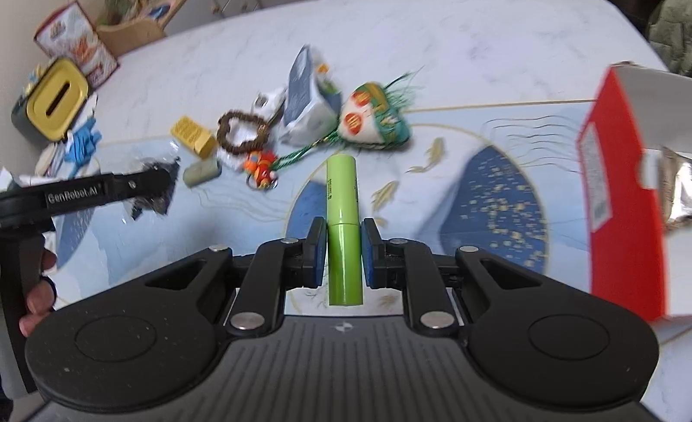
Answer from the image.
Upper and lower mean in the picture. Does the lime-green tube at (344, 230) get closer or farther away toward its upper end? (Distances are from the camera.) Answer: farther away
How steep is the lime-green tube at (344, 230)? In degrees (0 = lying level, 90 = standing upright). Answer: 1°
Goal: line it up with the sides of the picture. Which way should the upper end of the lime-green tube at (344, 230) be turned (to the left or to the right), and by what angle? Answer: turn it 2° to the right
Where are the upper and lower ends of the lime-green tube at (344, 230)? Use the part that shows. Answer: (341, 153) and (347, 306)
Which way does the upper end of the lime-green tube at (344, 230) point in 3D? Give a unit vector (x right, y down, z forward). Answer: (-0.04, -0.91, 0.42)
